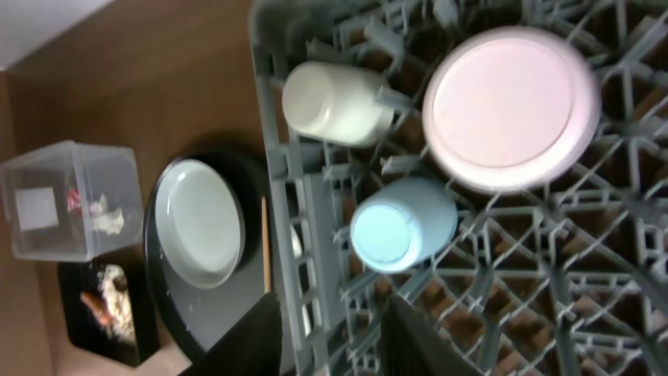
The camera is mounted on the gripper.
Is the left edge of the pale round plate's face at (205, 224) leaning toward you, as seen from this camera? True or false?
false

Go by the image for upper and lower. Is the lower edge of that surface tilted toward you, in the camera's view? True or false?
false

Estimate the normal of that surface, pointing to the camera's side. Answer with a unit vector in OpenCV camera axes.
x=-0.49, y=0.11, z=-0.86

